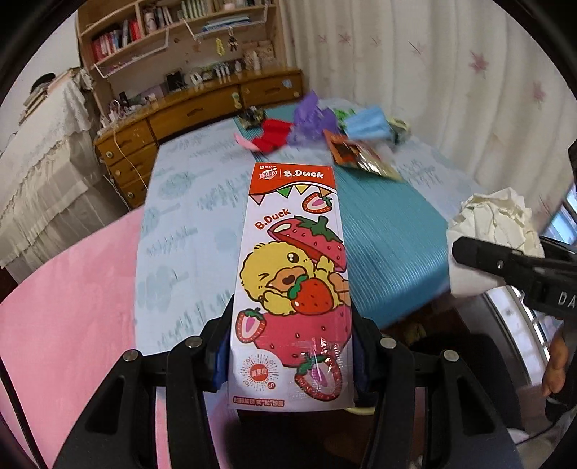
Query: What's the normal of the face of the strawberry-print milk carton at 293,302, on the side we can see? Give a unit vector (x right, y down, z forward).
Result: (0.05, -0.54, -0.84)
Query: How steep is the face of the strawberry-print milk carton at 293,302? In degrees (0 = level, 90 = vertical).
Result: 11 deg
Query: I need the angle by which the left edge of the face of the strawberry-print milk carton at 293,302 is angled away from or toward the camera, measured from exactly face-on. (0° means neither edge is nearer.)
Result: Toward the camera by 4 deg
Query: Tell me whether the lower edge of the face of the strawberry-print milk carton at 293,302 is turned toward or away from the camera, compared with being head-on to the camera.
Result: Toward the camera
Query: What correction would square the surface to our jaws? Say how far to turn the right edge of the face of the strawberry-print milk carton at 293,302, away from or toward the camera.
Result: Turn it toward the camera by 2 deg
